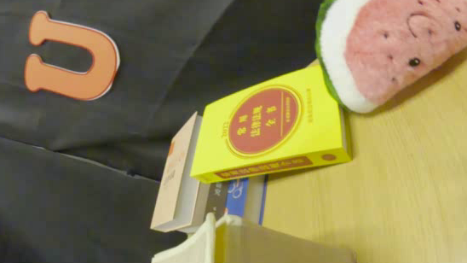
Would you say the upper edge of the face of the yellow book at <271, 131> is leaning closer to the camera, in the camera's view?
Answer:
no
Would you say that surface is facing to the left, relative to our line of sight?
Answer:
yes
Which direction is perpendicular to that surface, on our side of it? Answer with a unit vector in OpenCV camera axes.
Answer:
(-0.62, -0.45, -0.64)
